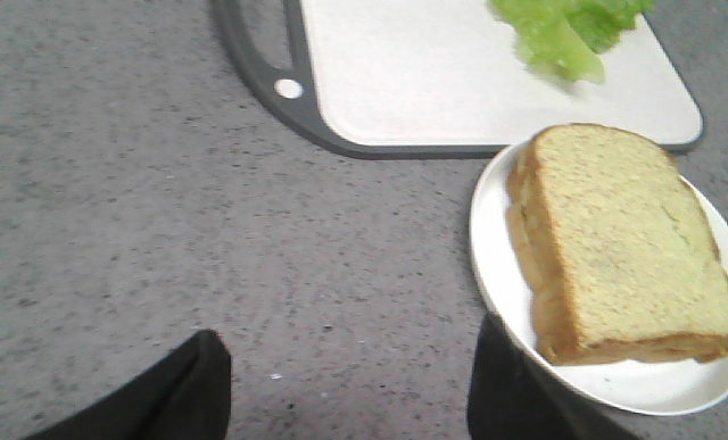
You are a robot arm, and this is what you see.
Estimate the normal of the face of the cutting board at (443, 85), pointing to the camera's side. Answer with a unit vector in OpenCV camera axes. x=0.24, y=-0.54, z=-0.81
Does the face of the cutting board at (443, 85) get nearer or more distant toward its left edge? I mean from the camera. nearer
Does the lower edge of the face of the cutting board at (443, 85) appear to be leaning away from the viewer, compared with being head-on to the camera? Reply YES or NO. NO
